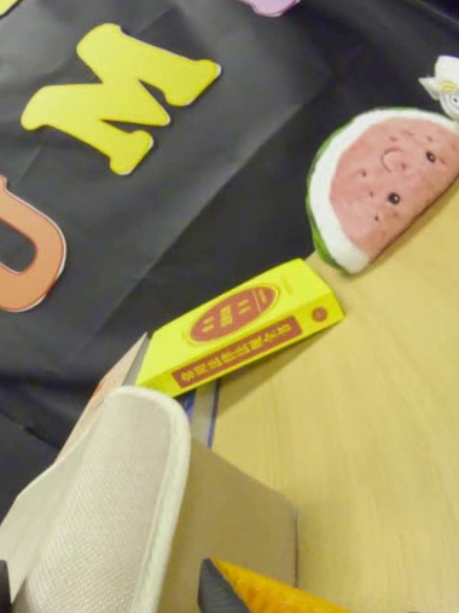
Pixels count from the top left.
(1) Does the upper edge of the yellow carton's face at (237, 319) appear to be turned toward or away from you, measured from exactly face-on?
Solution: Away
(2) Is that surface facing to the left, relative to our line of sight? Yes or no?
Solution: Yes
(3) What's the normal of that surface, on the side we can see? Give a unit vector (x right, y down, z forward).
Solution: [-0.51, -0.79, -0.35]
